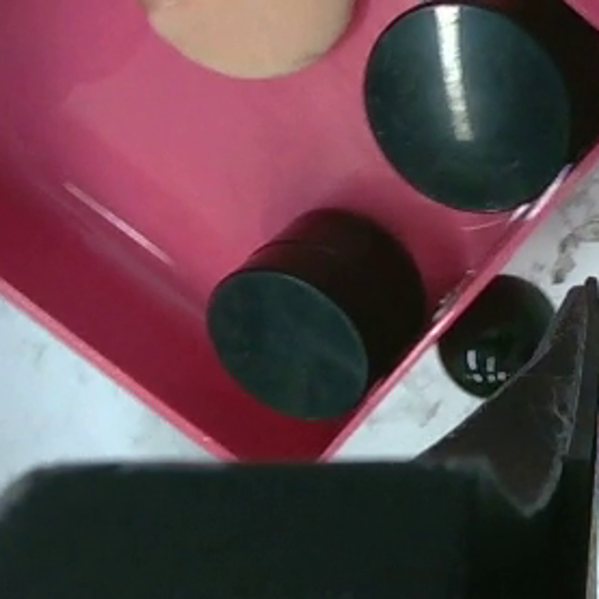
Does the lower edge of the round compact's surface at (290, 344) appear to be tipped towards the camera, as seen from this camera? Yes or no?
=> no
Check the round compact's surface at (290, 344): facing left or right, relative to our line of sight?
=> left
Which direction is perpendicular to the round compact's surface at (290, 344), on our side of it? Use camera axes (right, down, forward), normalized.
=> (-0.56, 0.44, -0.70)
